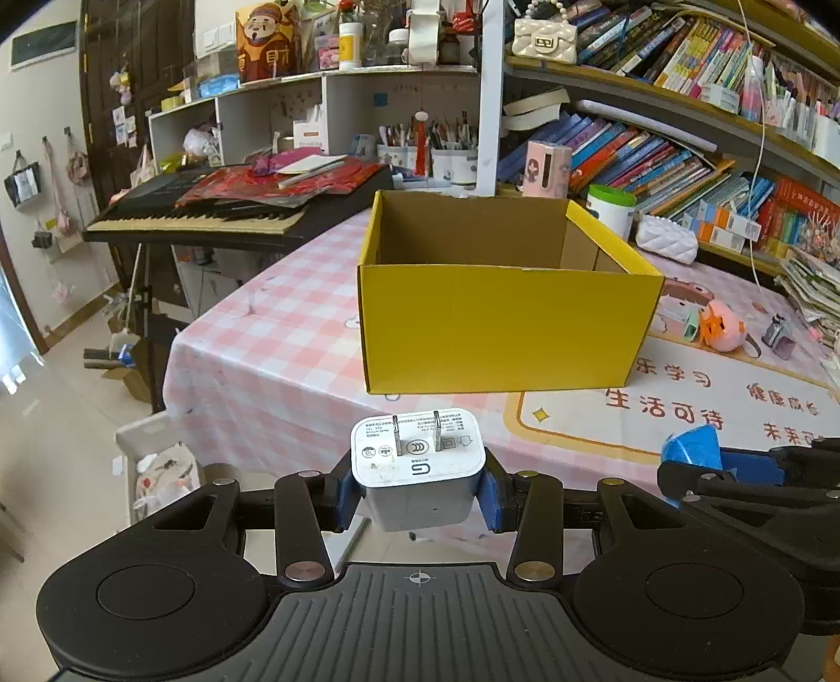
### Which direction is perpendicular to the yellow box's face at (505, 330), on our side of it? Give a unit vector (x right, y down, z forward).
[0.04, 0.59, -0.80]

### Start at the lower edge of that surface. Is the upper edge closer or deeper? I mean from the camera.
Closer

